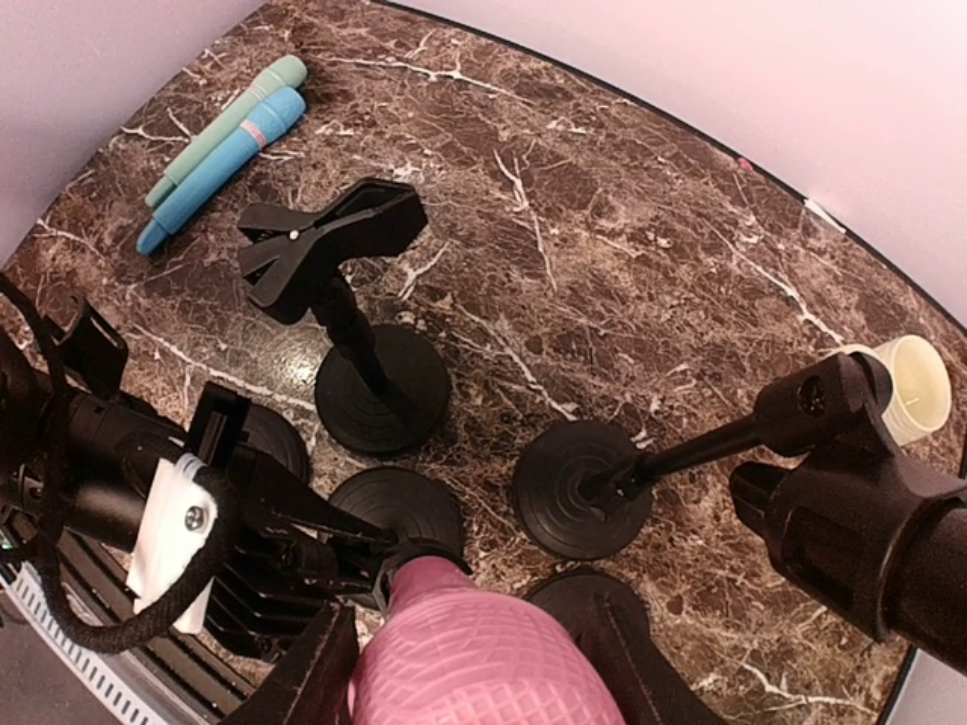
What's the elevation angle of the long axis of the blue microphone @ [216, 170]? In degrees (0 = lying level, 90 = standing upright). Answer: 4 deg
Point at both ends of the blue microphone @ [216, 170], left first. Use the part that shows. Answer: [138, 251] and [300, 95]
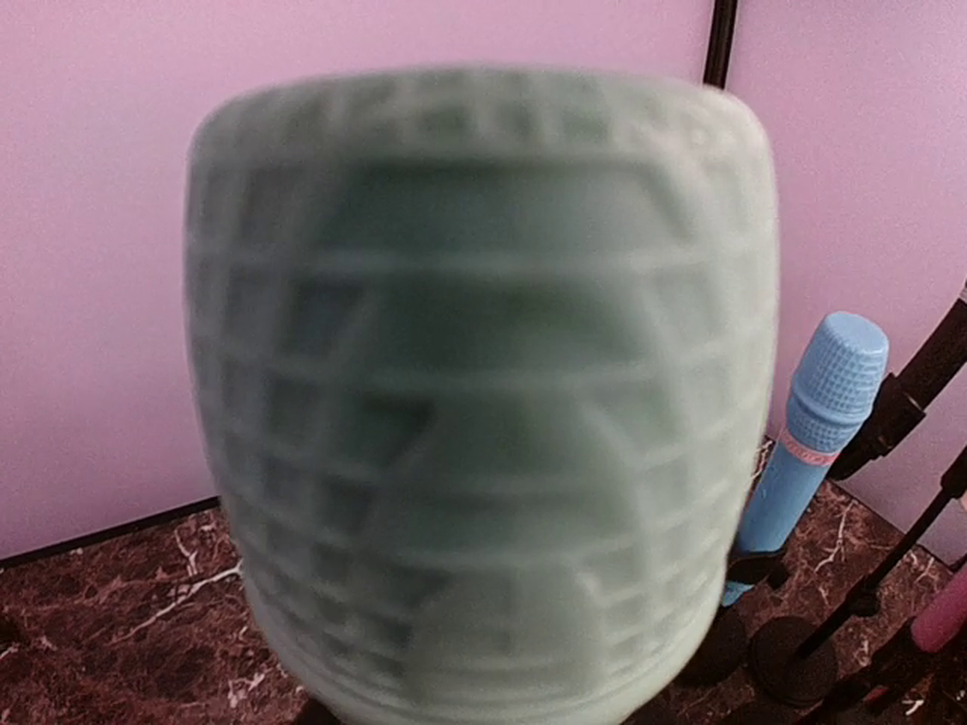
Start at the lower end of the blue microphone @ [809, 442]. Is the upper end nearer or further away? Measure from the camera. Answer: nearer
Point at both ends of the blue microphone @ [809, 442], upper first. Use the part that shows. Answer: [858, 316] and [748, 561]
